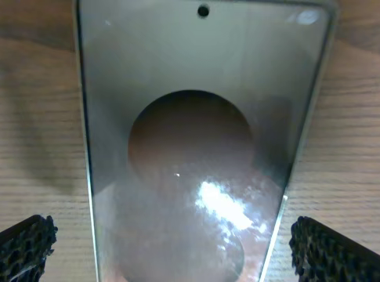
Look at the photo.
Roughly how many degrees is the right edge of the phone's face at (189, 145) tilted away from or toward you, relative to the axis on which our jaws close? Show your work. Normal (right, down, forward): [0.06, 0.37, -0.93]
Line between the fingertips: [1.00, 0.01, 0.07]
Result: 0 deg
